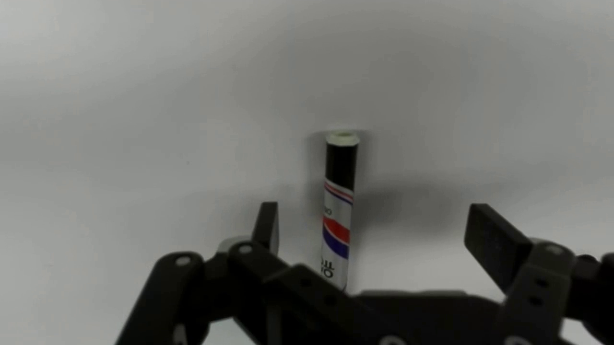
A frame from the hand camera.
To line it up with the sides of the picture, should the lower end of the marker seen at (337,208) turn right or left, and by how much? turn it right by 3 degrees
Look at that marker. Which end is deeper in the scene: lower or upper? the lower end
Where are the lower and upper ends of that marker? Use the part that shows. (333,289) and (340,131)
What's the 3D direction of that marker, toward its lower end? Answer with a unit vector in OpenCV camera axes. [-0.01, 0.93, 0.36]
